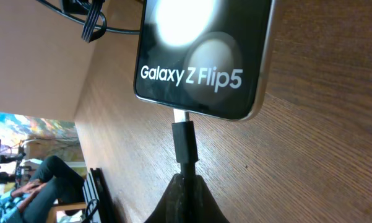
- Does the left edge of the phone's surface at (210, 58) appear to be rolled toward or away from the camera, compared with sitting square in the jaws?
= away
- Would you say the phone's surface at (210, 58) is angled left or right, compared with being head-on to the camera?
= left
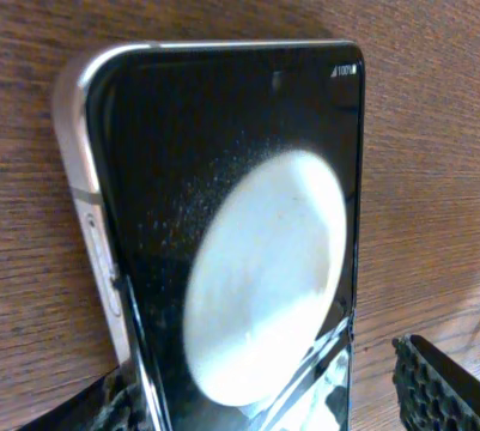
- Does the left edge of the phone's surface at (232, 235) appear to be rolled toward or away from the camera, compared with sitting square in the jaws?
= toward
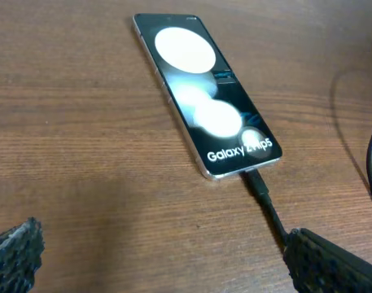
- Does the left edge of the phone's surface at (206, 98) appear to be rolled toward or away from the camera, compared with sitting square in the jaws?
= toward
